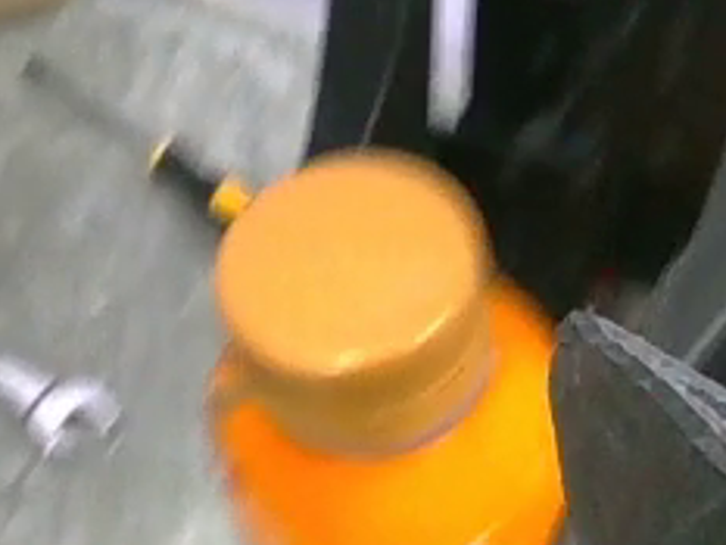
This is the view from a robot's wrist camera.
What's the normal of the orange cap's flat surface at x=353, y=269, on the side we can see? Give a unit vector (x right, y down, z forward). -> x=-0.12, y=-0.57, z=-0.81
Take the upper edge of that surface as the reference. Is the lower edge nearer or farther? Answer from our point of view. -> Nearer.
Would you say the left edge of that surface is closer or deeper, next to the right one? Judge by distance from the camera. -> Deeper.
